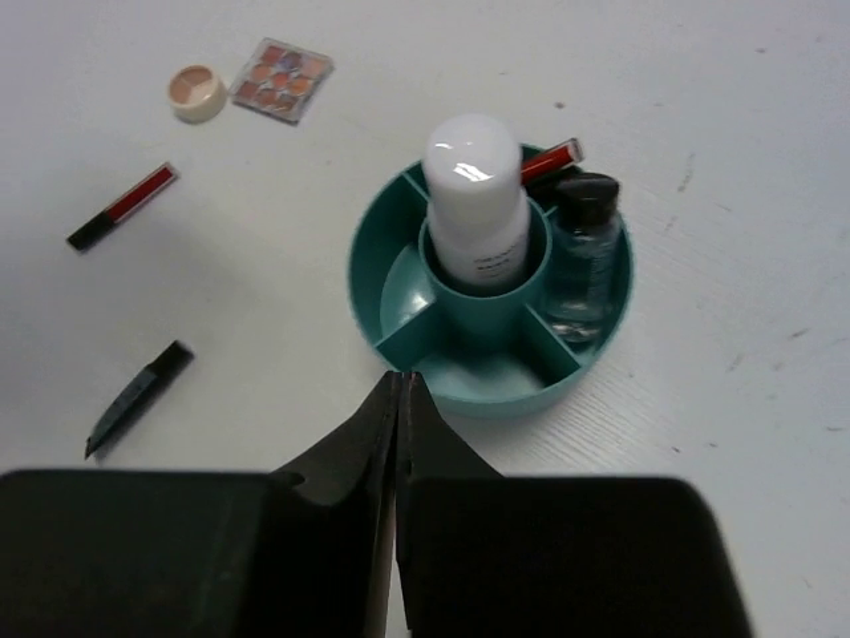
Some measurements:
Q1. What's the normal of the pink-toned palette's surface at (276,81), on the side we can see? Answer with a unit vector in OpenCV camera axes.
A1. x=-0.15, y=-0.32, z=-0.93

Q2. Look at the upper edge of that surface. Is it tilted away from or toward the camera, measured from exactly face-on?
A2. away

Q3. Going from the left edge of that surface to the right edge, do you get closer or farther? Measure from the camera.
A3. closer

